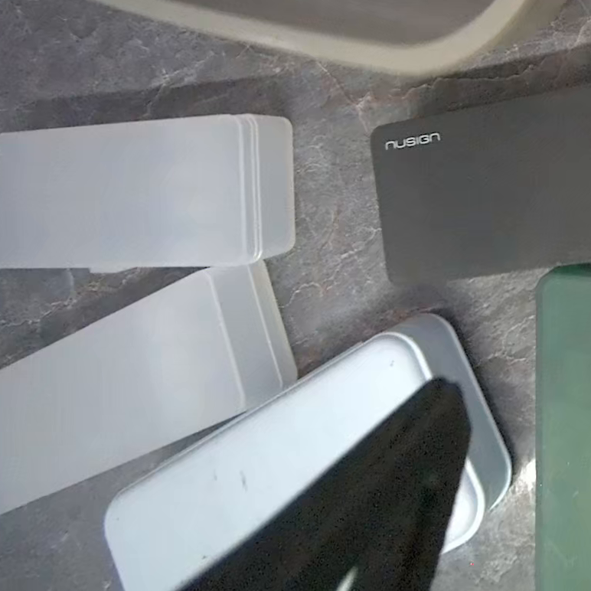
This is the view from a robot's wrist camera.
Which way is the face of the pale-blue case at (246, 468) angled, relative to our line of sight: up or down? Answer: down
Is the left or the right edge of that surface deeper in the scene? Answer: left
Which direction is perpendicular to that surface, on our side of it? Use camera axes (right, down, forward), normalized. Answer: [-0.75, 0.23, -0.62]
